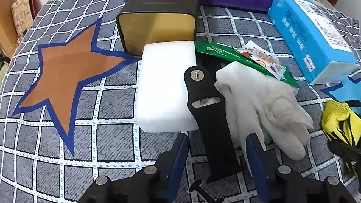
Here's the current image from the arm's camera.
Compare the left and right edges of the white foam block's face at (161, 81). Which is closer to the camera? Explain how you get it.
Normal (right, down, forward): [-0.11, -0.44, -0.89]
Result: Right.
